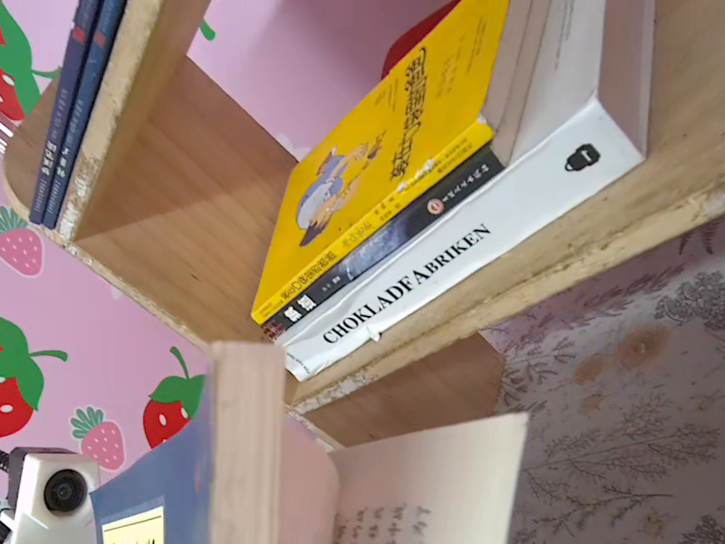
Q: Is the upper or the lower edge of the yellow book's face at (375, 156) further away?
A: Upper
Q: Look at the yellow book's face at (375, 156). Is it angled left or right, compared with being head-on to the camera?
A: Left
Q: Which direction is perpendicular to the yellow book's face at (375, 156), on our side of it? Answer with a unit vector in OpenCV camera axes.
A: (-0.73, -0.57, -0.39)
